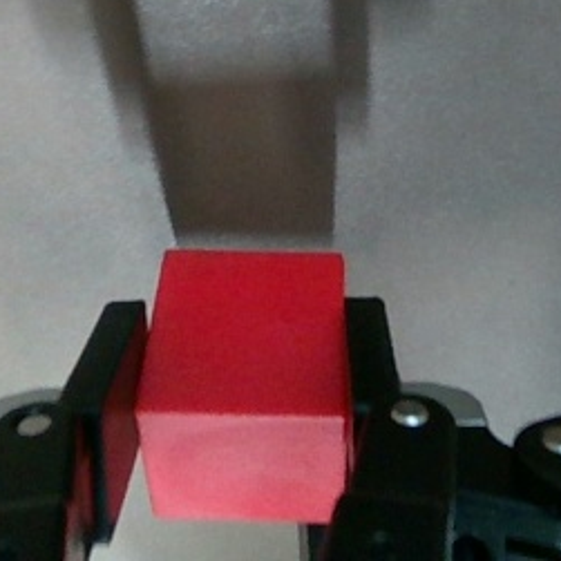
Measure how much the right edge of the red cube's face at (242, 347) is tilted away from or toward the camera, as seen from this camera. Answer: Toward by 6 deg
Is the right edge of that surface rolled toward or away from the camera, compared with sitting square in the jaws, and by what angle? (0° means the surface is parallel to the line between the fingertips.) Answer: Toward by 2 deg
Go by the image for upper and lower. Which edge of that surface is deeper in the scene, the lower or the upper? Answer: Upper
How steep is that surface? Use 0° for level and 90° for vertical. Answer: 88 deg
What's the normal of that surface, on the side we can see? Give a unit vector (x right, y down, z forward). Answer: (-0.05, -0.67, -0.74)
